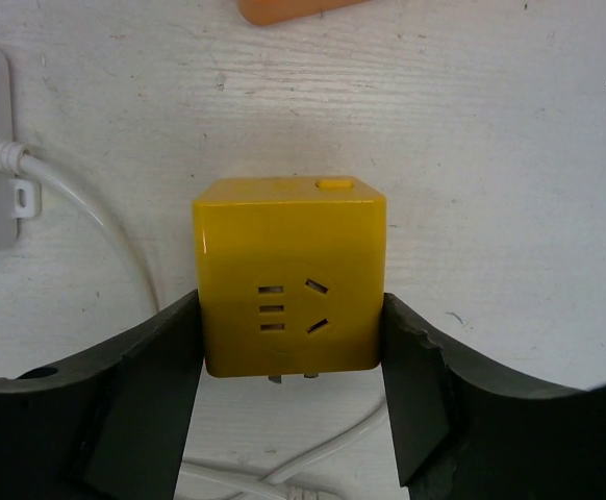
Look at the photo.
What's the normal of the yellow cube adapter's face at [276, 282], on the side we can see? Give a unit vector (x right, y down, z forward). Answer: (0.07, 0.27, -0.96)
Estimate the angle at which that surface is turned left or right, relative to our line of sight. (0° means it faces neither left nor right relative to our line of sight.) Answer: right by 1 deg
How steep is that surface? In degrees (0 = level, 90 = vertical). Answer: 1 deg
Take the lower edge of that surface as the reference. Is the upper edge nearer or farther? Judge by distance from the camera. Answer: nearer
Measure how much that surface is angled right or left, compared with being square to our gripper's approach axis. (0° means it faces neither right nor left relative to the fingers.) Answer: right by 6 deg
